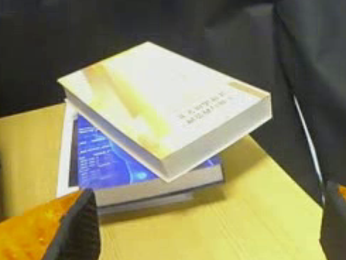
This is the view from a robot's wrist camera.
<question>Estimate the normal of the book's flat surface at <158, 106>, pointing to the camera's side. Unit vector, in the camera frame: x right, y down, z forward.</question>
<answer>(-0.22, -0.74, -0.64)</answer>
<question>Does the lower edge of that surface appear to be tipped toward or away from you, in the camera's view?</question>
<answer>Toward me</answer>
